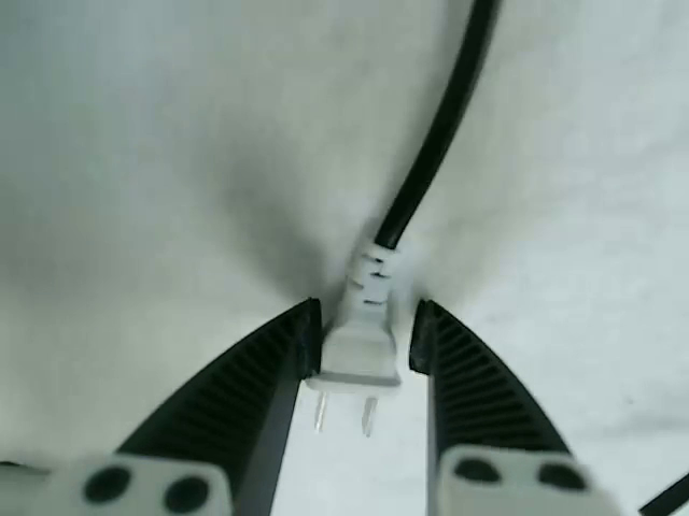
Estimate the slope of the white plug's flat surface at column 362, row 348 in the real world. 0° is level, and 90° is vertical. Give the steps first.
Normal (right, down, forward): (-0.05, 0.07, -1.00)
Up: (-0.02, 0.47, -0.88)
Result: 24°
